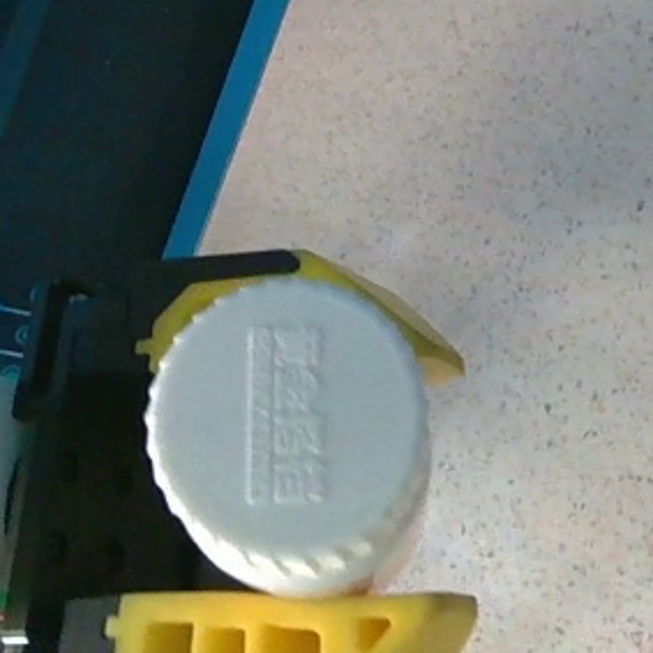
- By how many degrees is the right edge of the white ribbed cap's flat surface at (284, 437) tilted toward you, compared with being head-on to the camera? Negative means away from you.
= 6
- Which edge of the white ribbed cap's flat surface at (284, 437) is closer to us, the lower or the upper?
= lower
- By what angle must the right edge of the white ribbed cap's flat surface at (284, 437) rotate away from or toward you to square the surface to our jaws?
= turn it away from me by 4°
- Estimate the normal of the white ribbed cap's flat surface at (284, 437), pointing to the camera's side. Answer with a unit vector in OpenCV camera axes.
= x=-0.05, y=-0.29, z=-0.96
